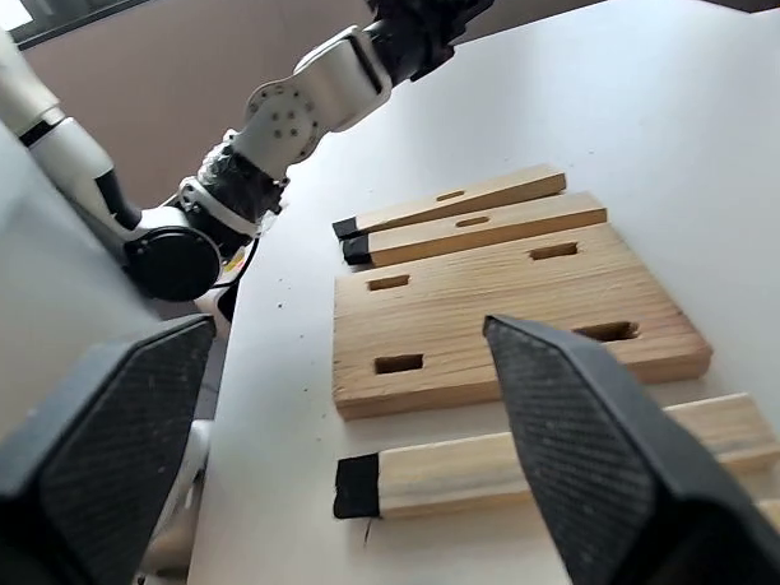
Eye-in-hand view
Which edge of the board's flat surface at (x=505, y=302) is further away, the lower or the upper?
The upper edge
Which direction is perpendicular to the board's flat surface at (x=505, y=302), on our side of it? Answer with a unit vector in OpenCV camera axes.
(-0.21, -0.68, -0.70)
